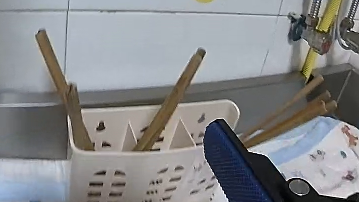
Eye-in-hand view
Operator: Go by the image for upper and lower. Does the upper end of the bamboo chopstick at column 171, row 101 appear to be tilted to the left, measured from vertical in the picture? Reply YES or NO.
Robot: NO
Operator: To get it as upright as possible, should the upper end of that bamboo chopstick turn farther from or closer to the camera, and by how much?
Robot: Turn it 5 degrees closer to the camera.
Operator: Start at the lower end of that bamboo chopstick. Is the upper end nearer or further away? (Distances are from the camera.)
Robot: Nearer.
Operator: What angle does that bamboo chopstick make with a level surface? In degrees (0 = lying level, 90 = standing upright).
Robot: 75 degrees.
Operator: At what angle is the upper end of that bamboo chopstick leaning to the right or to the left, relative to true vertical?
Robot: 14 degrees to the right.
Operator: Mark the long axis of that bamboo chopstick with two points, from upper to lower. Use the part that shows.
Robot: column 202, row 48 and column 137, row 153
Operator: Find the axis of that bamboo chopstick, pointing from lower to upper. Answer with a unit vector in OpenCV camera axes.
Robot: x=0.47, y=-0.76, z=-0.46
